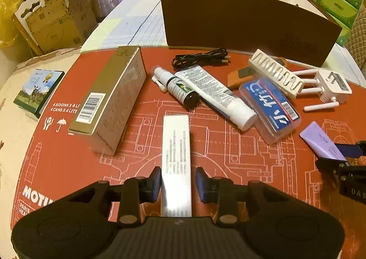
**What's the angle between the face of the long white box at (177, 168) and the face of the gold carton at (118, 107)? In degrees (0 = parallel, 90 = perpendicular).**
87°

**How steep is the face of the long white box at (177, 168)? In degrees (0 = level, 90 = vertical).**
3°

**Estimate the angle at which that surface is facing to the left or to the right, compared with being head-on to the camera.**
to the left by 1°

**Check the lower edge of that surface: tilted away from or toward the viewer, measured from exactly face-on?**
toward the viewer

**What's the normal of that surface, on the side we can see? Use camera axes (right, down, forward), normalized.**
[0.01, -0.45, -0.89]

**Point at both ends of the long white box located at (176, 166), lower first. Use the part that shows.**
(177, 217) and (175, 114)

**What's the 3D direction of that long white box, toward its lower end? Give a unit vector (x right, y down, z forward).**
[0.04, 0.89, -0.45]

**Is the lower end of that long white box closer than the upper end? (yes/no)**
yes

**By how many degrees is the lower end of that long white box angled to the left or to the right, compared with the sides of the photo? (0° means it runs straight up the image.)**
to the right by 1°

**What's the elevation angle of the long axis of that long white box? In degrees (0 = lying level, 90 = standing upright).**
1°

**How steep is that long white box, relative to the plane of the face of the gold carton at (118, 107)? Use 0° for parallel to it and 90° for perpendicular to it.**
13°

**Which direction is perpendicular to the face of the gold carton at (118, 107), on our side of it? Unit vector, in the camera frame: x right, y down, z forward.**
[0.98, 0.16, -0.13]

